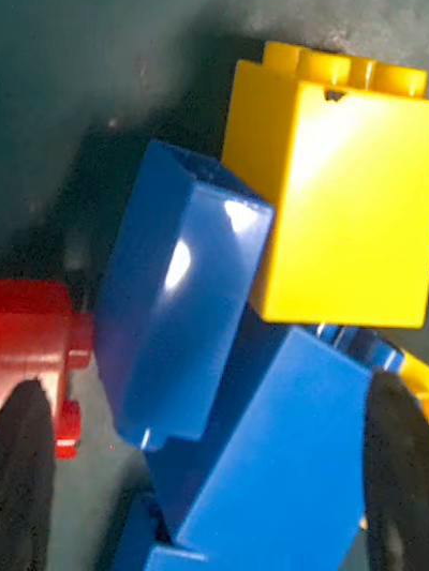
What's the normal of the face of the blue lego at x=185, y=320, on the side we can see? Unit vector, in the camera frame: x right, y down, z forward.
x=0.22, y=0.42, z=-0.88

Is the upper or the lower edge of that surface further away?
the lower edge

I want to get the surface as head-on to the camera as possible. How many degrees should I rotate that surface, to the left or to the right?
turn it to the left by 12°

